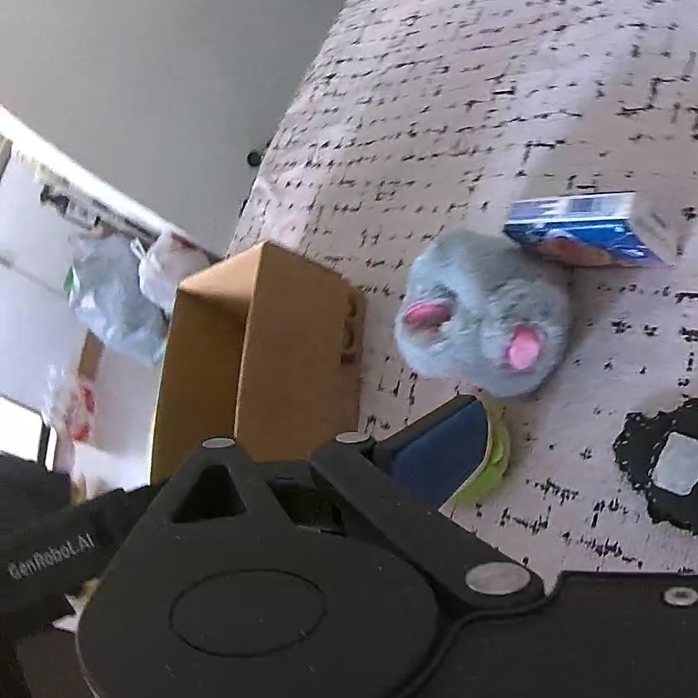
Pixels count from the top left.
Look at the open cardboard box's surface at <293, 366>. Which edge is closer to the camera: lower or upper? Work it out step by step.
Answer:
Normal (right, down, forward): [0.60, -0.16, -0.78]
Result: lower
